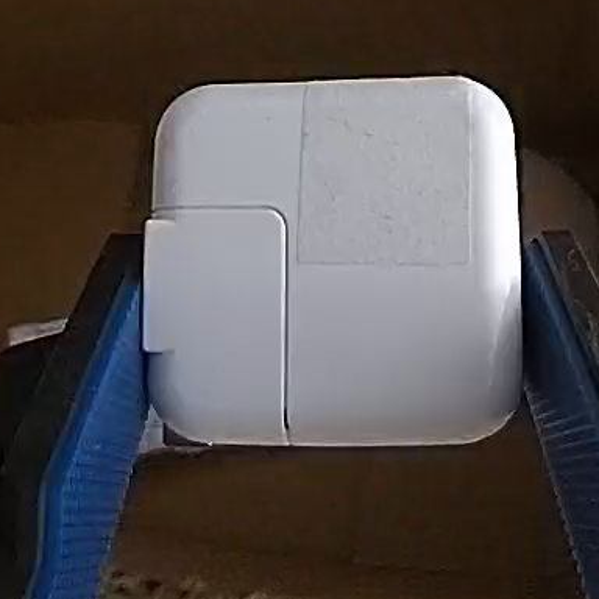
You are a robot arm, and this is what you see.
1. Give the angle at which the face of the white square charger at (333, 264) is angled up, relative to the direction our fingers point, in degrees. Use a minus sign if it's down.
36
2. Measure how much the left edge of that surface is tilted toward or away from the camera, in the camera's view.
5 degrees away from the camera
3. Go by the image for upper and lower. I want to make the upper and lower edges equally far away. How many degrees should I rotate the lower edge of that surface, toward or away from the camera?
Turn it 6 degrees away from the camera
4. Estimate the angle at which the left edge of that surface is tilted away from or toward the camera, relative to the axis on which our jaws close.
5 degrees away from the camera
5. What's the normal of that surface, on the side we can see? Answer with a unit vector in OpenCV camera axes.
(-0.12, -0.06, -0.99)
